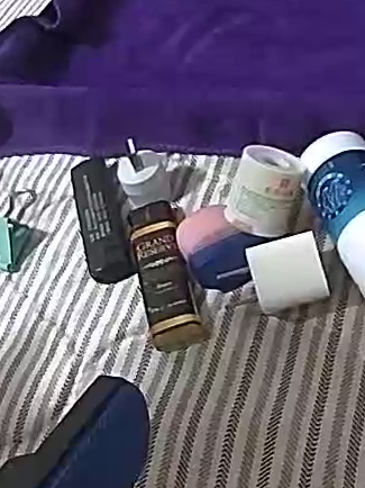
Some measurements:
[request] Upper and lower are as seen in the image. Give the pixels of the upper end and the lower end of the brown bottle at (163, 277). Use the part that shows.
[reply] (147, 203) and (182, 351)
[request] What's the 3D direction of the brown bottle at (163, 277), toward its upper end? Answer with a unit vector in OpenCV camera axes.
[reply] [-0.19, -0.72, 0.67]
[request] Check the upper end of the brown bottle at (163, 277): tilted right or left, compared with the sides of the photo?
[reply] left
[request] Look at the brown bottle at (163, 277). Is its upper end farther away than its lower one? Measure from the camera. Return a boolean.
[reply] true
